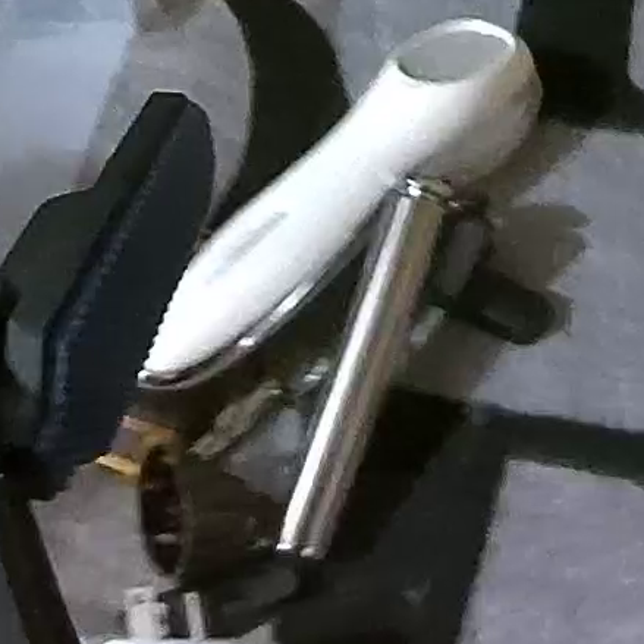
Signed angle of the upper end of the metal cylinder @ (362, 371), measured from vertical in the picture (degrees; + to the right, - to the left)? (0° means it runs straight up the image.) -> 19
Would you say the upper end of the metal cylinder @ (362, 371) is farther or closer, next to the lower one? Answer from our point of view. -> Farther
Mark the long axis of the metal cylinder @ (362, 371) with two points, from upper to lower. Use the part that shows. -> (428, 180) and (296, 558)
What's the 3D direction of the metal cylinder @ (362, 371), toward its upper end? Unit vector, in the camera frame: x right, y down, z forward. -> (0.34, -0.92, 0.18)
